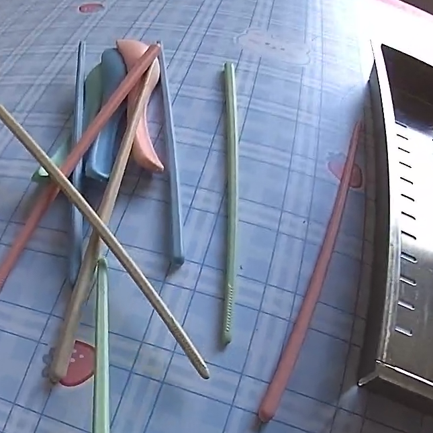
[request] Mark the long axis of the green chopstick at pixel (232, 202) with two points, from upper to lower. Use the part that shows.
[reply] (227, 62) and (226, 345)
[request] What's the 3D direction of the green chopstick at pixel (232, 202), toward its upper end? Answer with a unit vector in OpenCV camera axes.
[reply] (0.05, -0.82, 0.57)
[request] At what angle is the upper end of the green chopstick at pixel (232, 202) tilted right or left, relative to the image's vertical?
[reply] 0 deg.
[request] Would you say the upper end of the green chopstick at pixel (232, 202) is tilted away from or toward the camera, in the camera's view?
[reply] Away.
